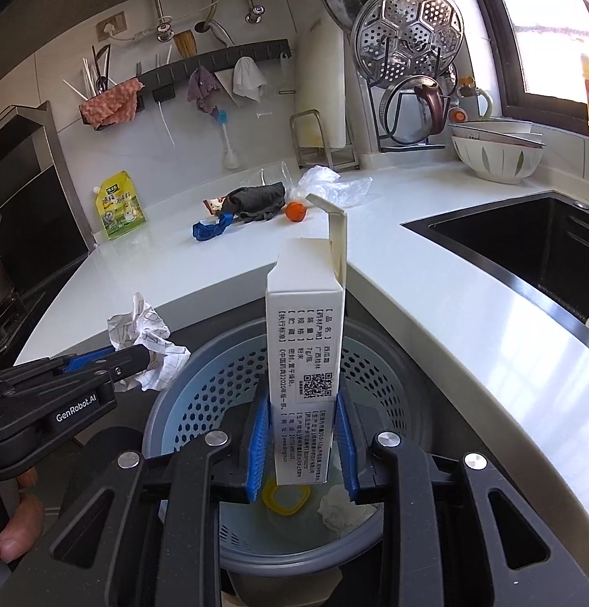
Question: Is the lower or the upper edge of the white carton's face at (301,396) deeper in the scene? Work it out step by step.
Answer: Normal (right, down, forward): x=0.05, y=0.42, z=-0.91
Result: The lower edge

